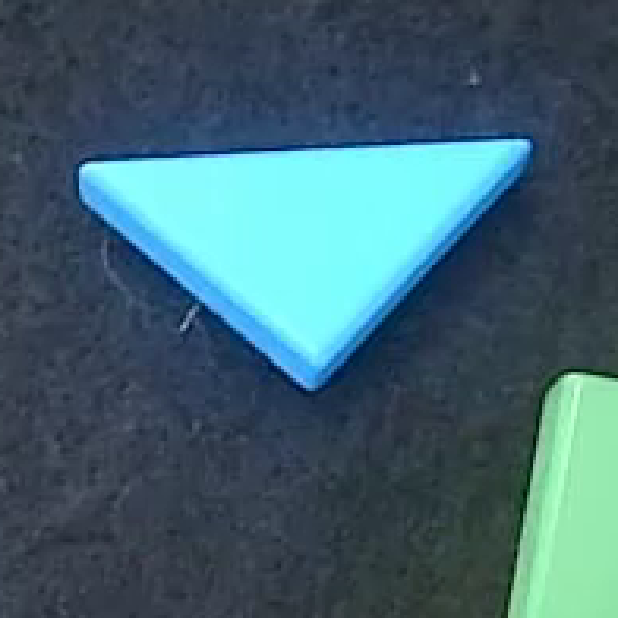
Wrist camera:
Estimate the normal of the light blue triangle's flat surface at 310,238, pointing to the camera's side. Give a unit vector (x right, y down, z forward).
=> [0.05, -0.37, -0.93]
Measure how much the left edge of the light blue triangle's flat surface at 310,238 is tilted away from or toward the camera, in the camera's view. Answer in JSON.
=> {"direction": "toward", "degrees": 3}
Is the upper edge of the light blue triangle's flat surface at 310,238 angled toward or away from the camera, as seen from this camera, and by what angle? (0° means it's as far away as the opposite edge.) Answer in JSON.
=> {"direction": "away", "degrees": 25}
